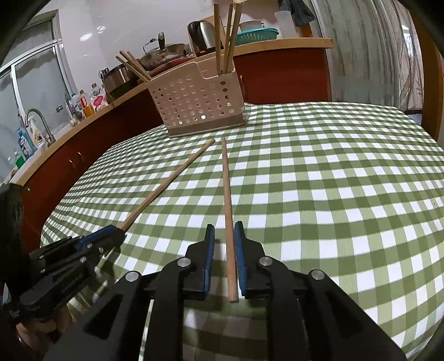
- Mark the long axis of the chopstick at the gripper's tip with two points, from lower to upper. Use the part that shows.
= (x=233, y=302) and (x=223, y=137)
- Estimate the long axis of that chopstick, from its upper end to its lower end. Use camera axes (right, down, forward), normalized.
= [0.02, 0.58, -0.82]
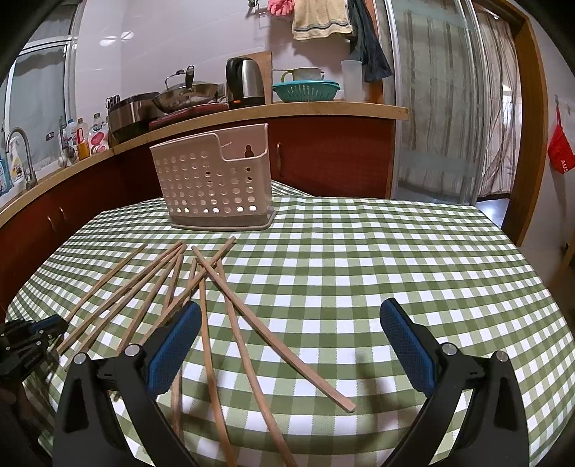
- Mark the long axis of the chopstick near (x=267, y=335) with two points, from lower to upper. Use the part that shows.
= (x=353, y=410) and (x=191, y=247)
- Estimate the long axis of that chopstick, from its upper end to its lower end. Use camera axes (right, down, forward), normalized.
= [0.66, 0.40, -0.63]
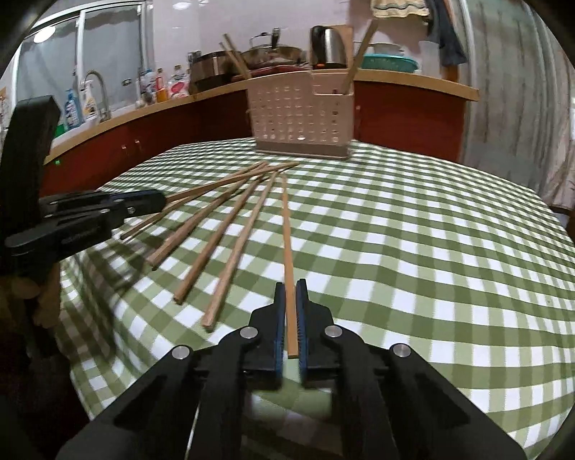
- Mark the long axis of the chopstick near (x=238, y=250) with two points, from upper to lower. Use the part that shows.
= (x=275, y=172) and (x=205, y=328)
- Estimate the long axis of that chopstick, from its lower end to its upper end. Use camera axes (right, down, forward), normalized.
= [0.12, -0.57, 0.81]
